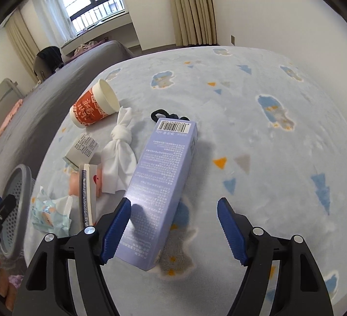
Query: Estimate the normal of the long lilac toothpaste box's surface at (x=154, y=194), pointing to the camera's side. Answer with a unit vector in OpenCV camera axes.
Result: (-0.18, -0.50, -0.85)
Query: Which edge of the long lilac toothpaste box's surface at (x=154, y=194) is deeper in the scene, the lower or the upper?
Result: upper
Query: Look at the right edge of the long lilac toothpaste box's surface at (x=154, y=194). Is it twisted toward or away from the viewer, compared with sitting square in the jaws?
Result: toward
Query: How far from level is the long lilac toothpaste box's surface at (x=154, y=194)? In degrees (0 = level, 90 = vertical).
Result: 2 degrees
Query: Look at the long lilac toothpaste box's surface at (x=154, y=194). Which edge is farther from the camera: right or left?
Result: left
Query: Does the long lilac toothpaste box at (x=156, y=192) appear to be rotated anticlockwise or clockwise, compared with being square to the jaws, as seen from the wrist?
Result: clockwise
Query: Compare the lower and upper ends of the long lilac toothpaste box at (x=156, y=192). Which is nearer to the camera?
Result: lower
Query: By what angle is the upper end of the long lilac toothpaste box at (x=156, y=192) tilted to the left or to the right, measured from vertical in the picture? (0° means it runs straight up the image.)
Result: right by 16 degrees
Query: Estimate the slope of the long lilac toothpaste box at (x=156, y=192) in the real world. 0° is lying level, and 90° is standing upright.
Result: 2 degrees
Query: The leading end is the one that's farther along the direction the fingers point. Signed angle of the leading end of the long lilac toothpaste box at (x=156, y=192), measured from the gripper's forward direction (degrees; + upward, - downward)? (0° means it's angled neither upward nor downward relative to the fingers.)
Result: 50
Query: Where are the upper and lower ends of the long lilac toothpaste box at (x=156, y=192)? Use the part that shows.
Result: (x=178, y=116) and (x=136, y=267)
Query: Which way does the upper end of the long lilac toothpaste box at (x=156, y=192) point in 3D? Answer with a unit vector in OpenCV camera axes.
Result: (0.23, -0.86, 0.45)
